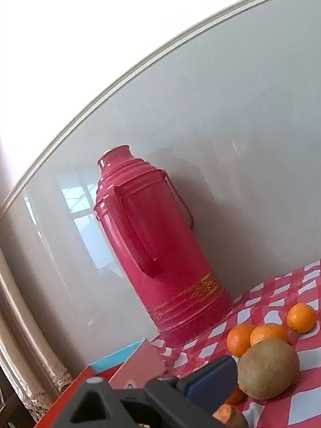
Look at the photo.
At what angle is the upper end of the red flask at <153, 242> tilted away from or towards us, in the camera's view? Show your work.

Ends: upper <115, 147>; lower <202, 333>
Axis, lower to upper (right, down, forward): x=-0.43, y=-0.90, z=0.09
Result: 2 deg away

